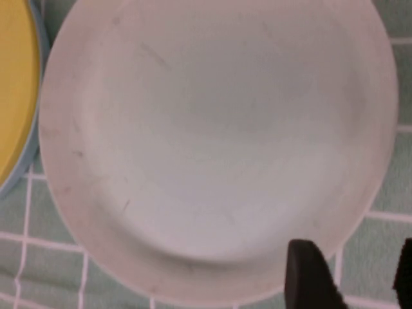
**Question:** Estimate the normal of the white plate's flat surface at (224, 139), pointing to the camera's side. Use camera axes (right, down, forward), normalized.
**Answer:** x=-0.31, y=-0.09, z=-0.95

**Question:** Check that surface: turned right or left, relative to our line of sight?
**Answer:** left

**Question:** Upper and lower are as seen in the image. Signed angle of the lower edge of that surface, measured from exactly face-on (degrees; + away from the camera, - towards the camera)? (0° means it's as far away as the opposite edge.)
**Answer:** -8

